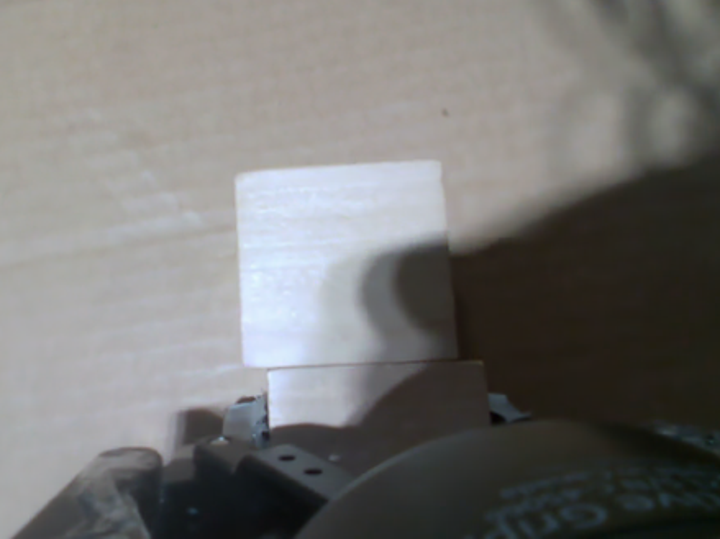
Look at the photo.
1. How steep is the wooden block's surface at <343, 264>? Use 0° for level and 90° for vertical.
1°.
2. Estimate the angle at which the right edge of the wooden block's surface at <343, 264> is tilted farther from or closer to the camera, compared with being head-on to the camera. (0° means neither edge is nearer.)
Farther from the camera by 3°.
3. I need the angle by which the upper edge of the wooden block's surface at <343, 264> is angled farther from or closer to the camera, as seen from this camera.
Farther from the camera by 6°.
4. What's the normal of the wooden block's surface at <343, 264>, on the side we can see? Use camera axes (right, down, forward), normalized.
(0.07, -0.11, -0.99)
